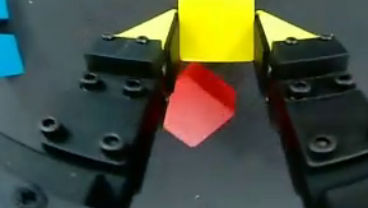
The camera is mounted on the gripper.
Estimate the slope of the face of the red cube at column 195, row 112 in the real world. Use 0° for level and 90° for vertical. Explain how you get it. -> Normal (right, down, forward): x=-0.19, y=0.38, z=-0.91
Up: x=-0.20, y=0.38, z=-0.90
Result: 1°
